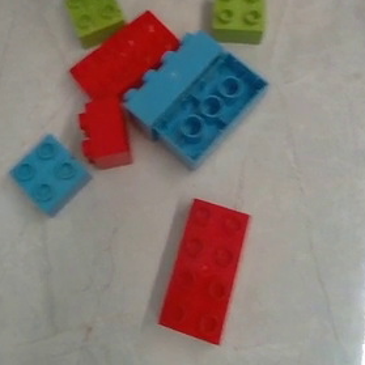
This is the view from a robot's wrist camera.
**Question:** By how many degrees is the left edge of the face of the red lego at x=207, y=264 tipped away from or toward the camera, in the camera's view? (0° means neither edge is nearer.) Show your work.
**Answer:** Normal (right, down, forward): (-0.04, -0.22, -0.98)
Result: 0°.

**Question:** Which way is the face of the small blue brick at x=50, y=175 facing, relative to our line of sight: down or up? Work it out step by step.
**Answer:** Normal (right, down, forward): (-0.04, -0.19, -0.98)
Result: Up.

